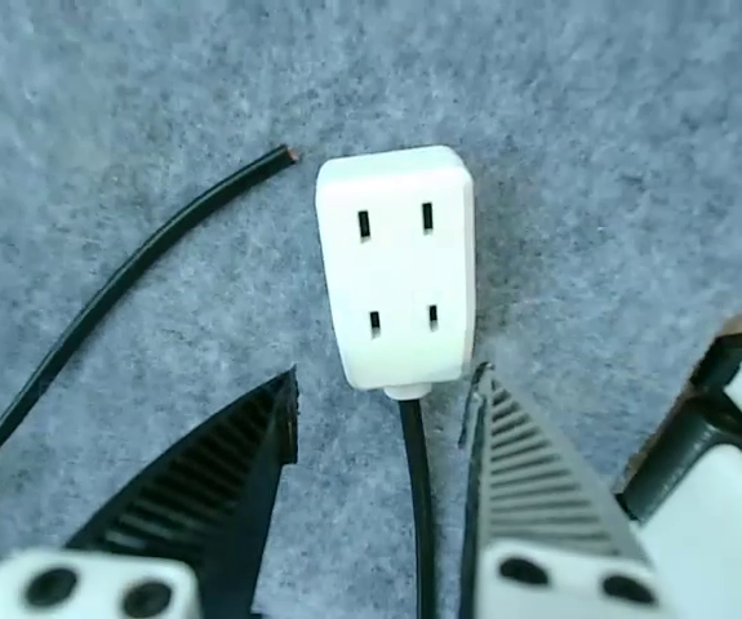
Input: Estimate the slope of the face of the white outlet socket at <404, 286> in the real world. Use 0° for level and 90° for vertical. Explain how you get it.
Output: Normal (right, down, forward): (-0.01, 0.42, -0.91)
Up: (-0.02, 0.41, -0.91)
Result: 1°
